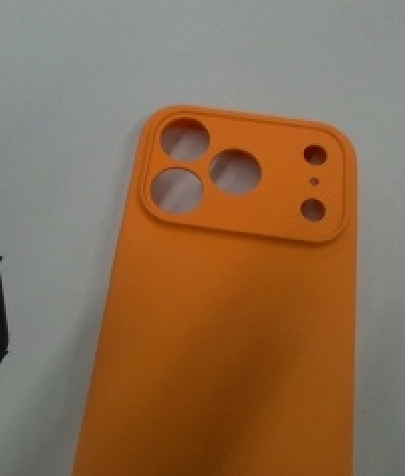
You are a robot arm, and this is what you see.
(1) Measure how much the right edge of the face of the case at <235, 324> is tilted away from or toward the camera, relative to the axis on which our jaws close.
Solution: 0 deg.
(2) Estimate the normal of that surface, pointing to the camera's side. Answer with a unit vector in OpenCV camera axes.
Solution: x=0.07, y=-0.31, z=-0.95
